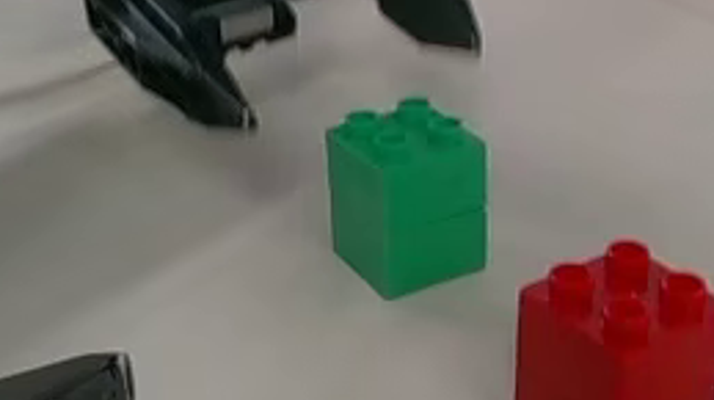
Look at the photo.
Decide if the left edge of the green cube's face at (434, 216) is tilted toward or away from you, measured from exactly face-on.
Toward.

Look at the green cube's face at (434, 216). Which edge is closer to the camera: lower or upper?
The upper edge.

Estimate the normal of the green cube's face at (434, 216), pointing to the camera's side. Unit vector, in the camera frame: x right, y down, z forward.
x=0.43, y=0.36, z=-0.83

